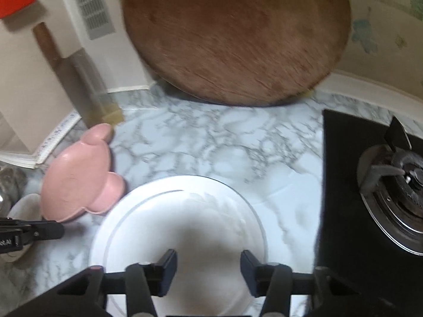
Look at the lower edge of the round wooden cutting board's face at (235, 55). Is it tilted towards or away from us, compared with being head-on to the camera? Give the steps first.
Normal (right, down, forward): (-0.26, 0.74, -0.62)
Result: Away
